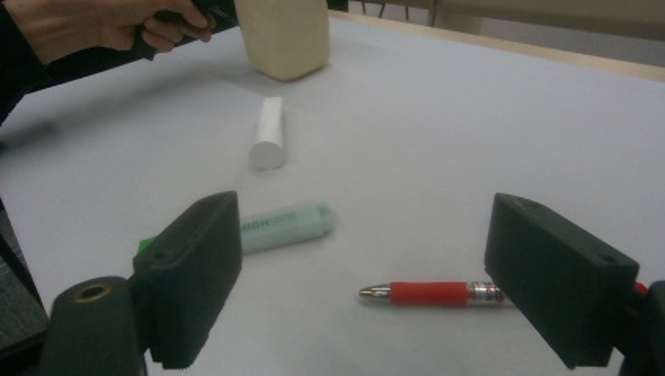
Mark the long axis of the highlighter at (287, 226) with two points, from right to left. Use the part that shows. (334, 217) and (239, 237)
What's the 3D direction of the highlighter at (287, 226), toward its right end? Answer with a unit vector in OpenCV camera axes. [0.97, -0.20, 0.12]
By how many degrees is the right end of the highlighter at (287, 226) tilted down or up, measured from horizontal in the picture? 12 degrees up.
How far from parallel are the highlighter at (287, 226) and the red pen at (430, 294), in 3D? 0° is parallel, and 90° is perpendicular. 17 degrees.
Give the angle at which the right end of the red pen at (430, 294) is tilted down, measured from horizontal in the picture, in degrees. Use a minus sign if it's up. 1
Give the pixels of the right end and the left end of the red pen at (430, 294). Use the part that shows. (507, 294) and (359, 293)
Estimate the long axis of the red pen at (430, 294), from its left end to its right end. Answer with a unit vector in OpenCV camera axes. [0.99, -0.02, -0.11]
